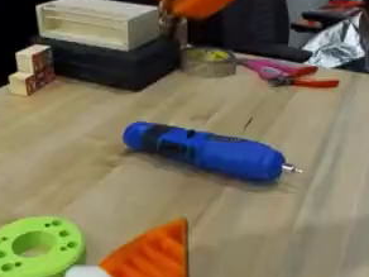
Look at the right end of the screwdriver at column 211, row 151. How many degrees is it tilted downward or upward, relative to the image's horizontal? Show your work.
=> Ends: right column 300, row 173; left column 124, row 130
Result: down by 14 degrees
